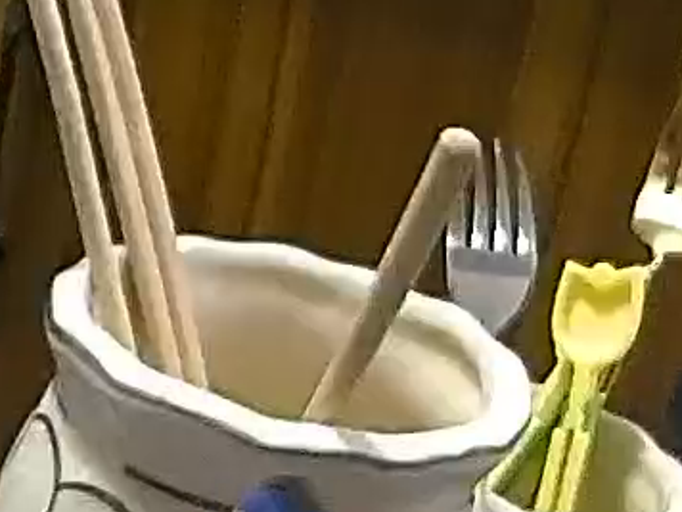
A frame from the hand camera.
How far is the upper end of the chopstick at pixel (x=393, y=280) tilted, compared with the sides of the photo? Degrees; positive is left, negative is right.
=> -28
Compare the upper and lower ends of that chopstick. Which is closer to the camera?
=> upper
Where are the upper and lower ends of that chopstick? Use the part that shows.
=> (x=468, y=131) and (x=313, y=426)
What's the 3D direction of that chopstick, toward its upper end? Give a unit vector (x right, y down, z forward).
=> (0.32, -0.67, -0.67)
